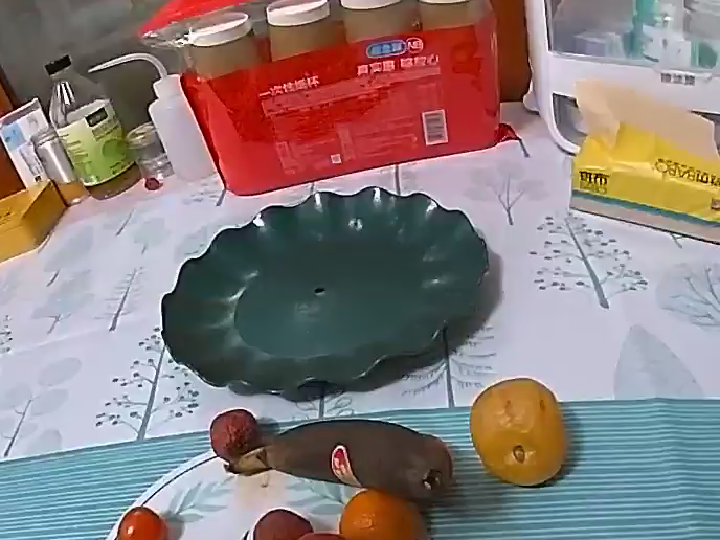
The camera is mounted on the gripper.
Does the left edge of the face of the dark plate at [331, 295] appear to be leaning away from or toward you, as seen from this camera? away from me
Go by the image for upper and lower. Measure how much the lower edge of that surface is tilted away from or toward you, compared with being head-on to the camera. toward me by 53 deg
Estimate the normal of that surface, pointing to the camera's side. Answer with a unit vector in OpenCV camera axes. x=-0.19, y=-0.81, z=-0.56
